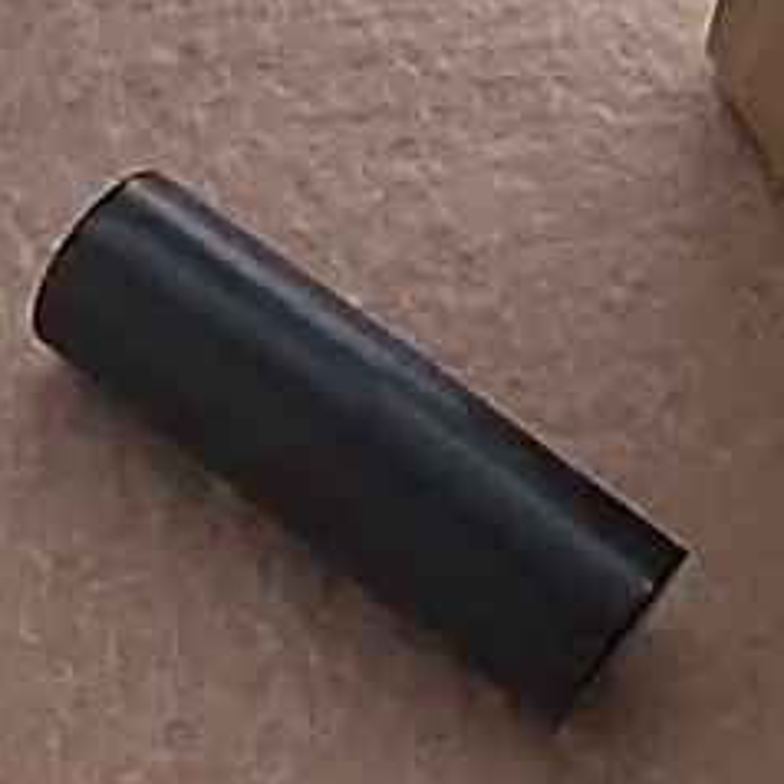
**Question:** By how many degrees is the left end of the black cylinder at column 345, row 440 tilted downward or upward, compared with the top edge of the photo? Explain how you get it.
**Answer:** Ends: left column 72, row 230; right column 616, row 652
Result: 38° upward

